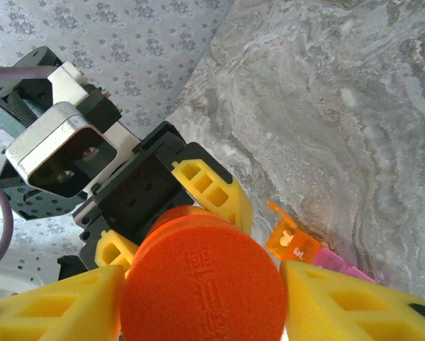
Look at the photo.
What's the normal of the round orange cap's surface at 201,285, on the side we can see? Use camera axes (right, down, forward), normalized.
(0.15, -0.11, -0.98)
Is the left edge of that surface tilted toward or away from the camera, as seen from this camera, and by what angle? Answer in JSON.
{"direction": "toward", "degrees": 7}
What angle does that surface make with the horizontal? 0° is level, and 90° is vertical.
60°
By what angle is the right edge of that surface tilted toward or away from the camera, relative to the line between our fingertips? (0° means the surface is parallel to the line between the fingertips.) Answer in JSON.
{"direction": "away", "degrees": 6}
